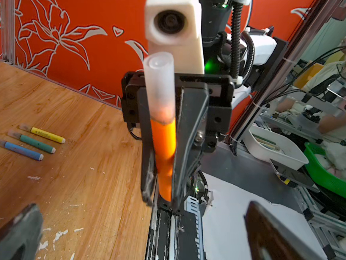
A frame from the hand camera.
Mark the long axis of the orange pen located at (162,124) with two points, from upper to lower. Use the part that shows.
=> (159,52) and (166,201)
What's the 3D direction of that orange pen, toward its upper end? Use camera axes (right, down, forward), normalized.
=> (0.00, -0.73, -0.68)
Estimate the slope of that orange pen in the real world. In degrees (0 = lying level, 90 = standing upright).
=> 67 degrees
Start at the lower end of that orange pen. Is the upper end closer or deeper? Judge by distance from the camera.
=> closer
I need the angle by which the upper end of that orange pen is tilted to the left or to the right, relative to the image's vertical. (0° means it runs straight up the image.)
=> 3 degrees left
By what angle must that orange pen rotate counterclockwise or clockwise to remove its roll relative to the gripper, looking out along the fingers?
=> turn it 6 degrees CW
